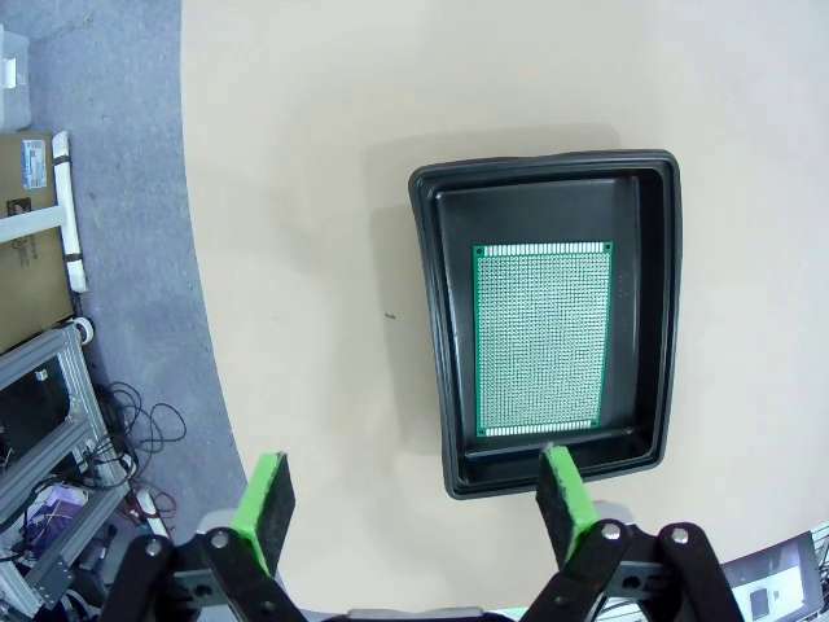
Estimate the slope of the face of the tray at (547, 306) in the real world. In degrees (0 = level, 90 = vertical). 0°.
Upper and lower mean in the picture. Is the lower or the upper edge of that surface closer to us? Upper.
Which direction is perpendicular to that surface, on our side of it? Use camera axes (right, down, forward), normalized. (-0.03, 0.31, -0.95)
